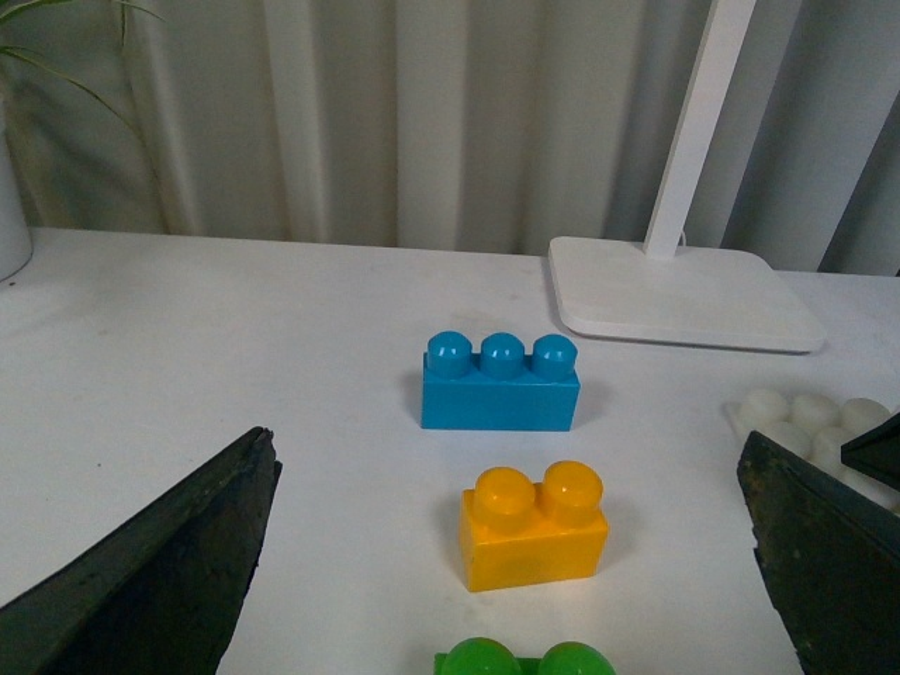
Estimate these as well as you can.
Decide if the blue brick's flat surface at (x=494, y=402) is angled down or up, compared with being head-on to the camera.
Down
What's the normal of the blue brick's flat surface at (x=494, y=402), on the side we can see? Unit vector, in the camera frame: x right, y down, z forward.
x=0.04, y=0.55, z=-0.84
